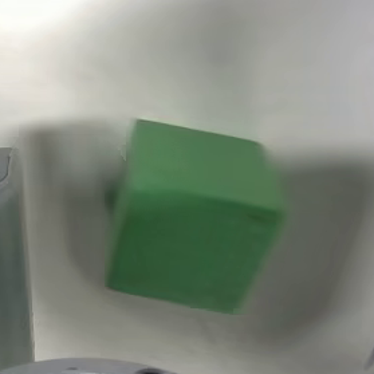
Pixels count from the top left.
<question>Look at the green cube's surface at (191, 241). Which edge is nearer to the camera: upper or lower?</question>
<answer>Upper.</answer>
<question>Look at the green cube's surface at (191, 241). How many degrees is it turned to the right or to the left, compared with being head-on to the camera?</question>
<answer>5° right.</answer>
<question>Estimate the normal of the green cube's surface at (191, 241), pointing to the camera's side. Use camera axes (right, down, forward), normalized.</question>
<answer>(0.07, 0.51, -0.86)</answer>
